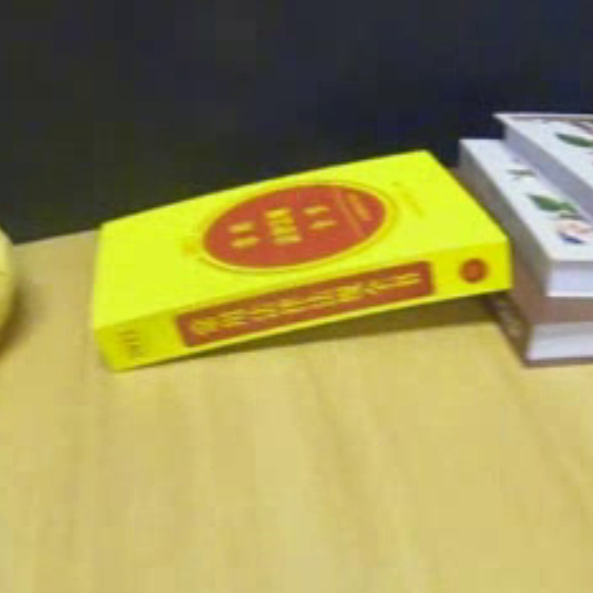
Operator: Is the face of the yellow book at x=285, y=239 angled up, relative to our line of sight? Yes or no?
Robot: yes
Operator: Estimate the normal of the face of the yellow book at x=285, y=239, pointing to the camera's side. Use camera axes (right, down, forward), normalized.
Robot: x=-0.21, y=-0.82, z=-0.54
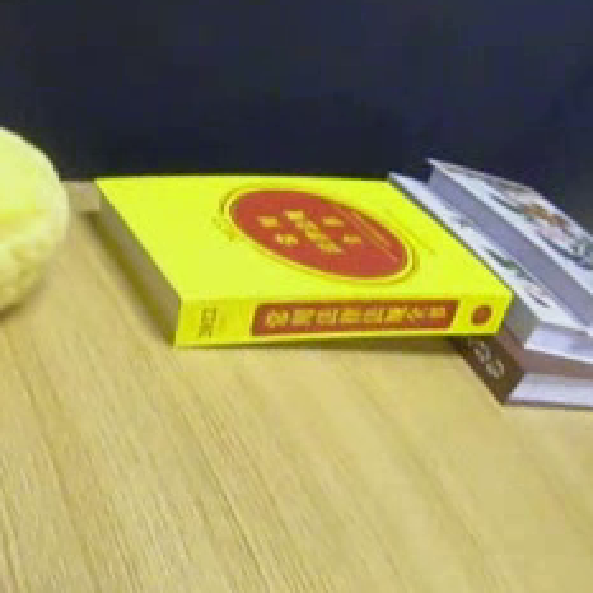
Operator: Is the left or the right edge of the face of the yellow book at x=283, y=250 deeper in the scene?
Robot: the right edge
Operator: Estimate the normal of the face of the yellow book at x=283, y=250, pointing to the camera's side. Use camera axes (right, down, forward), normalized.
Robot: x=0.24, y=-0.81, z=-0.53
